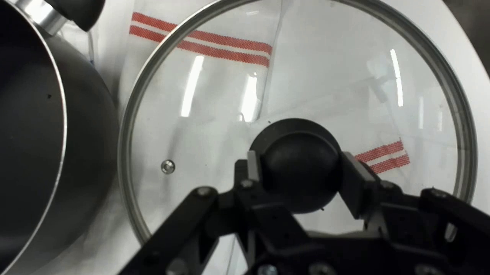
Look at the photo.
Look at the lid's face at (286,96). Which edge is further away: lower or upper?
upper
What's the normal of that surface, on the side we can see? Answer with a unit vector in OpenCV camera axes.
(-0.01, -0.10, -0.99)
